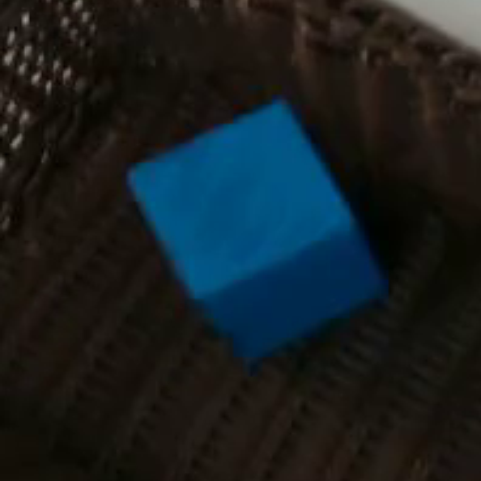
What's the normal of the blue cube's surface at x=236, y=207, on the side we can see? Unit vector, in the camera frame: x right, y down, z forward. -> x=-0.30, y=-0.41, z=-0.86
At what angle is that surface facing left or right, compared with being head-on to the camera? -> 19 degrees left
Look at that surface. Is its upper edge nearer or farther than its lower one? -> Farther
